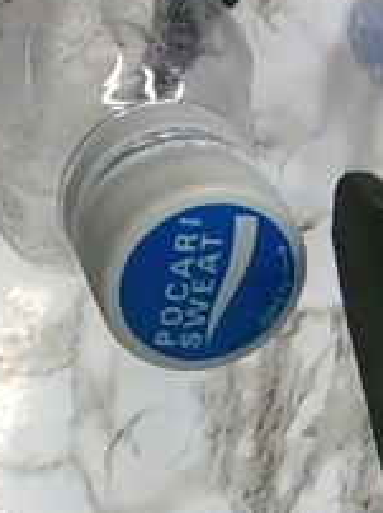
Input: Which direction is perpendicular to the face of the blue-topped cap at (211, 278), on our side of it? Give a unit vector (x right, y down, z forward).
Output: [0.26, 0.58, -0.77]
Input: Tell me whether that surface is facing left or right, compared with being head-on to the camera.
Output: Right.
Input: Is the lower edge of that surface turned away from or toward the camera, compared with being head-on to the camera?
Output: Away.
